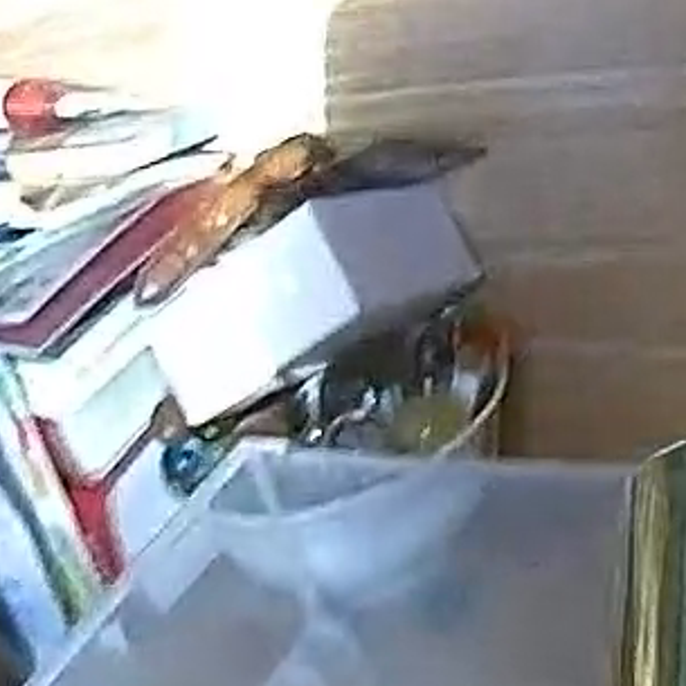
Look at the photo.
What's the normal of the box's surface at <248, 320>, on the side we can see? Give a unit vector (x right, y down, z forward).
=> (-0.49, 0.29, -0.82)
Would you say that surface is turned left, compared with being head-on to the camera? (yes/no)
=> yes
